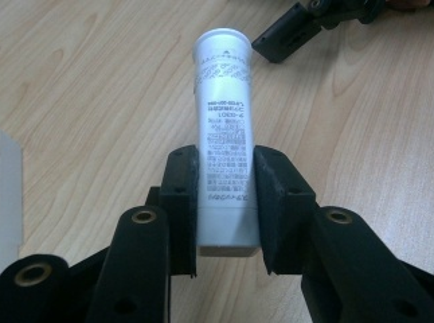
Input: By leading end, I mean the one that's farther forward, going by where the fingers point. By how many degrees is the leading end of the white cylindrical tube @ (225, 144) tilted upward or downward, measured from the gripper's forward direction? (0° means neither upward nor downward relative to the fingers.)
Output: 51 degrees upward
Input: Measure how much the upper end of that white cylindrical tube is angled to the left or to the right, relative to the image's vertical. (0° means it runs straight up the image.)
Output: 1 degree to the left
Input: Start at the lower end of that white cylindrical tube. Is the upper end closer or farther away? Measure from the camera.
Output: farther away
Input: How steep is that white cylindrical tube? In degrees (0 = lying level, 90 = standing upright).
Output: 7 degrees
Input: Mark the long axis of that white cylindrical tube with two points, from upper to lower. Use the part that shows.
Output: (224, 28) and (226, 256)
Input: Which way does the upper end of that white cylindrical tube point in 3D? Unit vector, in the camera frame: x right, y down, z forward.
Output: x=0.00, y=-0.93, z=0.37
